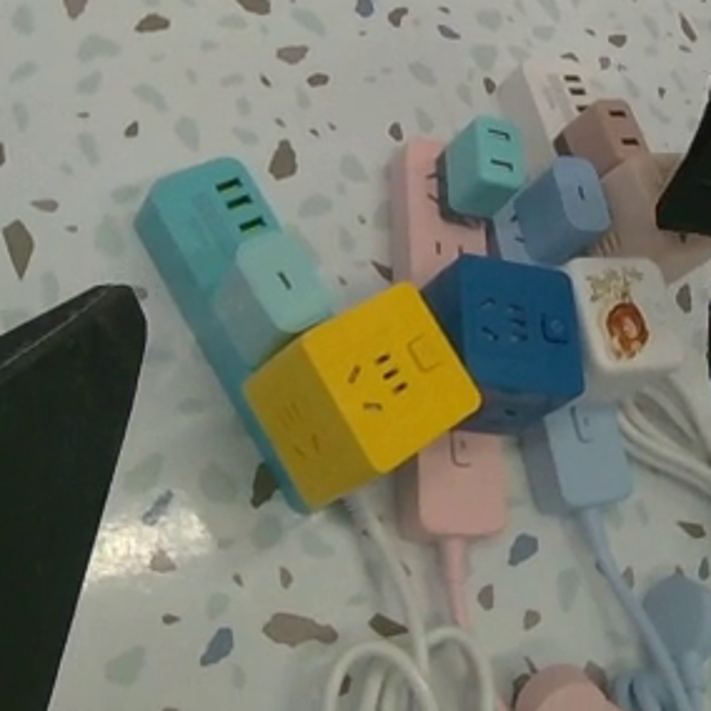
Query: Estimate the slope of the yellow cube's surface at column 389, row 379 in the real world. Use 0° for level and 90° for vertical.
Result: 3 deg
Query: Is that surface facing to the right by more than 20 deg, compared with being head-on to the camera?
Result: yes
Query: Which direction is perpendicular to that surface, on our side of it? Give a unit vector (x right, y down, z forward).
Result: x=0.43, y=-0.32, z=-0.84
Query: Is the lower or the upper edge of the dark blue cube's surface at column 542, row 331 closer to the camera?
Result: the lower edge
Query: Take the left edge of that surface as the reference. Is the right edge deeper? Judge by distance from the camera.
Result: yes
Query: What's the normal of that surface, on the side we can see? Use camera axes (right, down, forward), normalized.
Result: x=0.38, y=-0.34, z=-0.86
